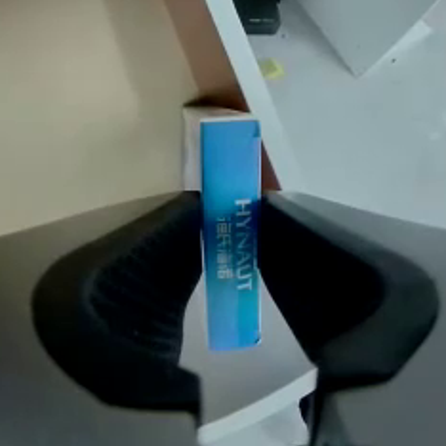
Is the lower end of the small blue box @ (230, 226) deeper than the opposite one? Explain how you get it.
Ends: lower (235, 349); upper (227, 115)
Axis, upper to lower (right, down, forward): [0.03, 0.90, 0.44]
Result: yep
